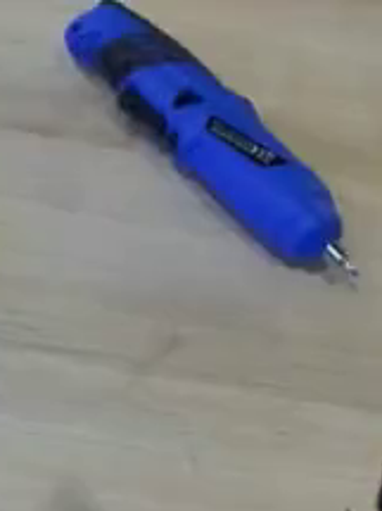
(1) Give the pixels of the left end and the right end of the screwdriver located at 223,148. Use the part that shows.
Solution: 83,9 and 355,278
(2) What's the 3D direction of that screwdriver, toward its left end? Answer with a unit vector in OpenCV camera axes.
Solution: x=-0.67, y=-0.68, z=0.29
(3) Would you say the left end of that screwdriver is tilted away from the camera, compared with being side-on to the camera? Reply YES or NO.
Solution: YES
